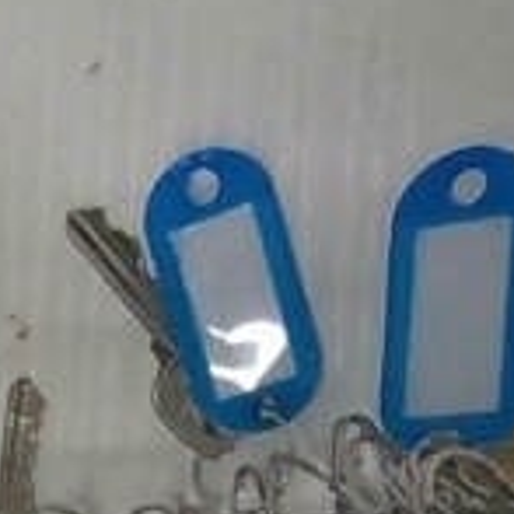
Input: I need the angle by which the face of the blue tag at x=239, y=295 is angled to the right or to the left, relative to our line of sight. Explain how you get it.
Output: Normal (right, down, forward): (-0.35, 0.00, -0.94)
Result: 21° left
